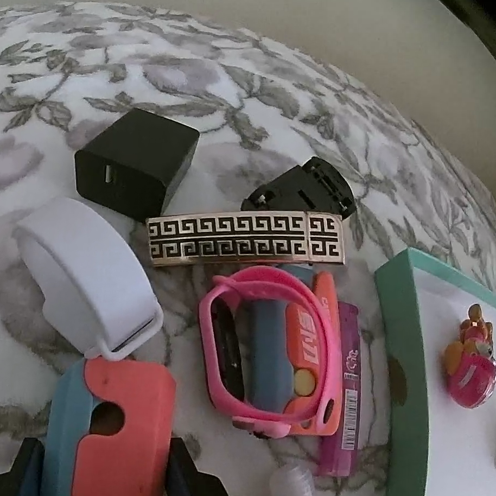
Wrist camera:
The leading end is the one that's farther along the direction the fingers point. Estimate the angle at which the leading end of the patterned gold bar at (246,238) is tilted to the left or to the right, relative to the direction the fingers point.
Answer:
Left by 67 deg.
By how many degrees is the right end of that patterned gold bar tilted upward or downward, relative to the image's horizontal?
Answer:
Up by 1 deg.
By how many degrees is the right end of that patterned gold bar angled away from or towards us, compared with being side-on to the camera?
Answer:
Away by 3 deg.
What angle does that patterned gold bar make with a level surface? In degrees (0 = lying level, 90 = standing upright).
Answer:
22 deg.
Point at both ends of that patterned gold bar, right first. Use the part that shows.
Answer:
(344,239) and (148,244)
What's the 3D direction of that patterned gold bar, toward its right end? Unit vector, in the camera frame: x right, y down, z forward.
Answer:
[1.00, -0.05, 0.05]
